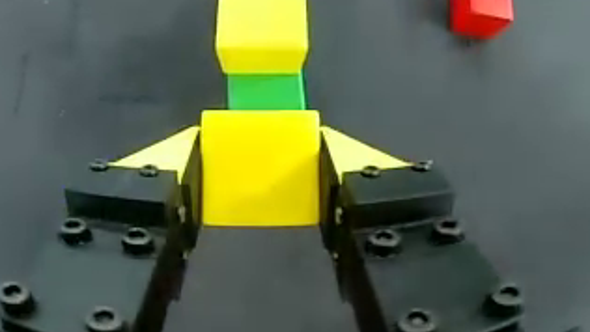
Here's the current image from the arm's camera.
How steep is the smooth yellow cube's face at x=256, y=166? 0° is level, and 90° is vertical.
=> 4°
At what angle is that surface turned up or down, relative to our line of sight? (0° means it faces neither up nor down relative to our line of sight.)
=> Down by 2°
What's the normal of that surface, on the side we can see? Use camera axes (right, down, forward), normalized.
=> (0.09, 0.03, -1.00)
